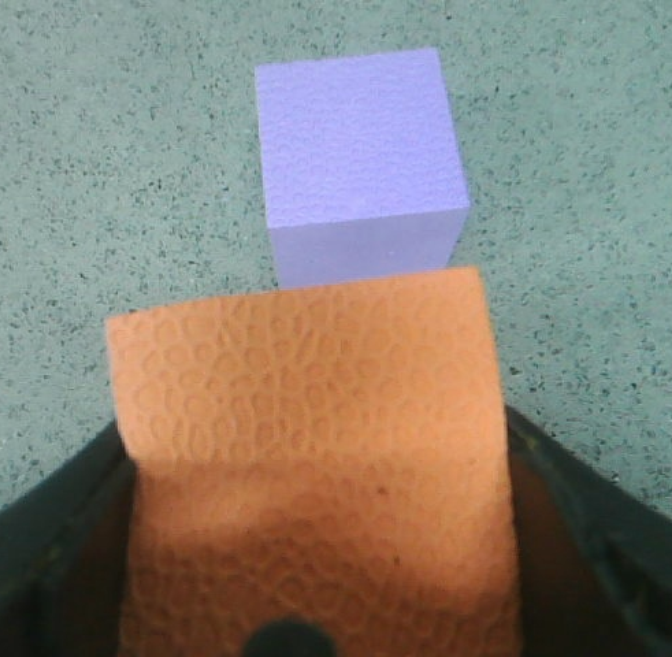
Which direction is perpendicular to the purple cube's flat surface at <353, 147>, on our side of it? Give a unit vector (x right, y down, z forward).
x=-0.01, y=-0.33, z=-0.94
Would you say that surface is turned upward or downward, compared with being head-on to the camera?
Up.
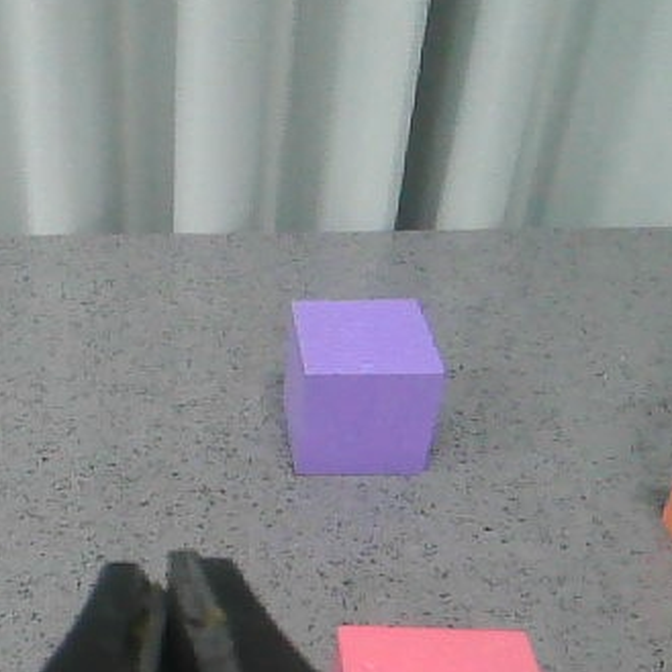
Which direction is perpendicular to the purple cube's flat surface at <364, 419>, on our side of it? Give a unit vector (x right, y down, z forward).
x=0.13, y=0.56, z=-0.82
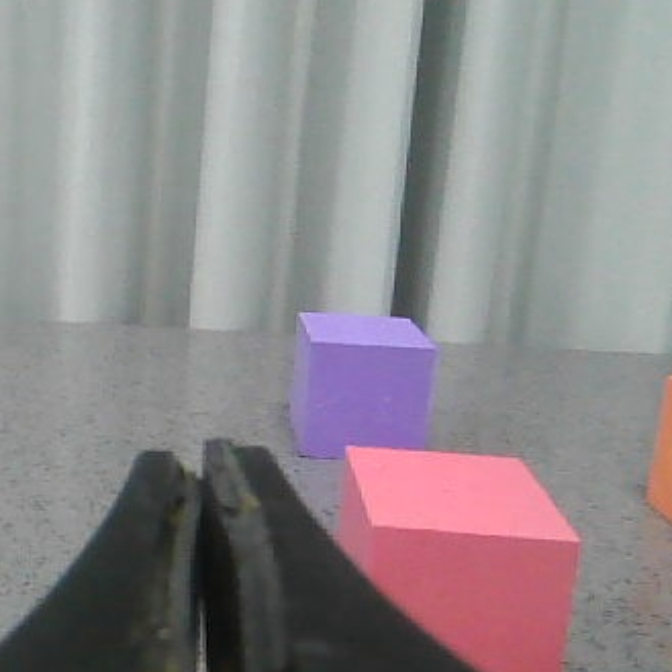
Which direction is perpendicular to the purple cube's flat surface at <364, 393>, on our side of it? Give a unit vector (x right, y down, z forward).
x=0.14, y=0.27, z=-0.95
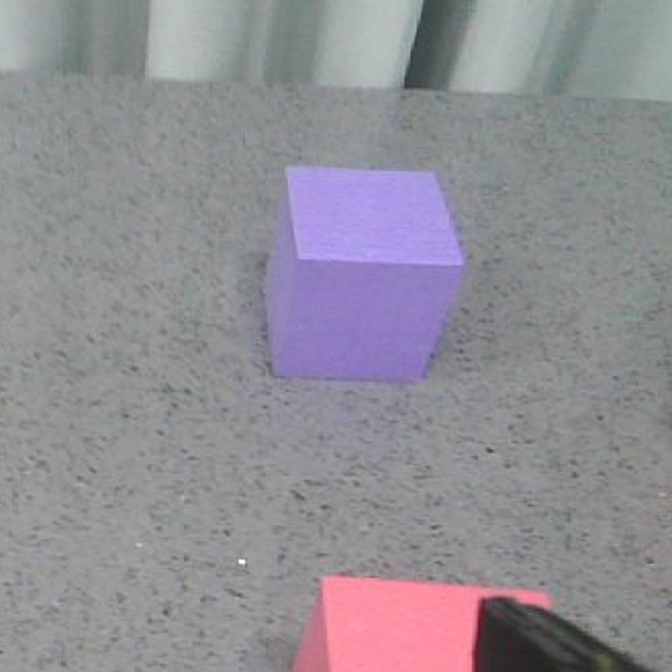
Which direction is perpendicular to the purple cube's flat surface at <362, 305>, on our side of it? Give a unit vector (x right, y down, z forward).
x=0.12, y=0.66, z=-0.74
